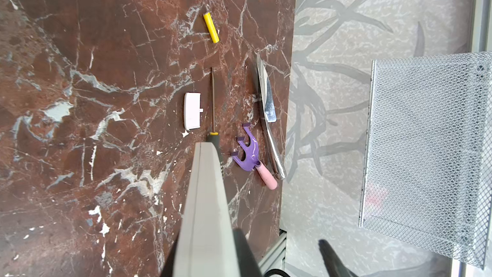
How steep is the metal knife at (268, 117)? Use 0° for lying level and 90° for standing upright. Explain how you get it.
Ends: upper (259, 55); lower (276, 180)
Axis, lower to upper (right, down, forward): [-0.16, -0.83, -0.54]
Up: [0.86, 0.12, -0.49]
Result: 1°

